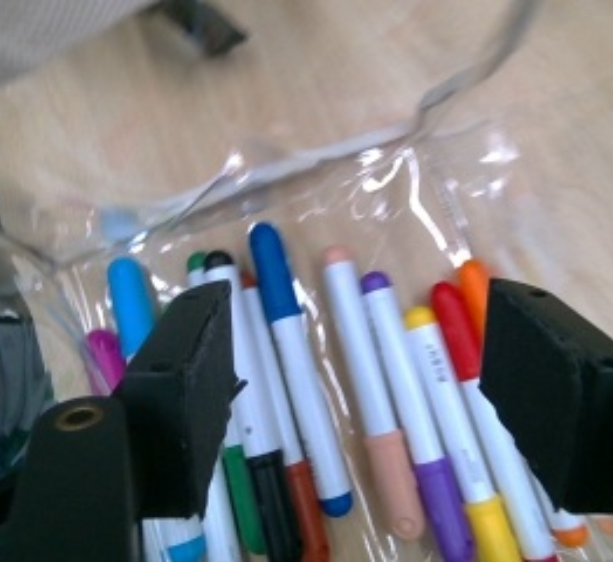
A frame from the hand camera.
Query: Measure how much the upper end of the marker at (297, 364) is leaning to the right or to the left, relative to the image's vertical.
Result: Left by 16°.
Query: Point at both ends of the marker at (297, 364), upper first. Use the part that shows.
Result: (258, 223) and (341, 516)
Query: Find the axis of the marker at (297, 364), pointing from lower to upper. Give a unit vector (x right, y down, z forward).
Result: x=-0.28, y=-0.95, z=0.16
